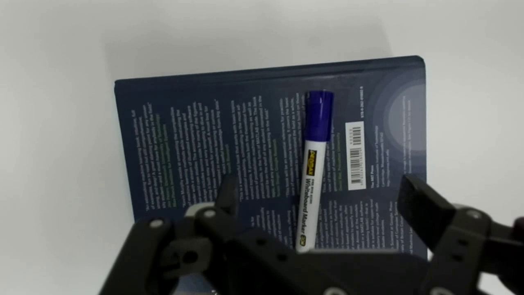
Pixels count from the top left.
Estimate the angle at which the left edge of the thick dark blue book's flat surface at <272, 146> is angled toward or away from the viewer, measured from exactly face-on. 4 degrees toward
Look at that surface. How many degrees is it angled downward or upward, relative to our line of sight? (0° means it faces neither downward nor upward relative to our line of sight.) 7 degrees down
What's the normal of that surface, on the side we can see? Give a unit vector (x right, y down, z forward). [0.04, 0.13, -0.99]
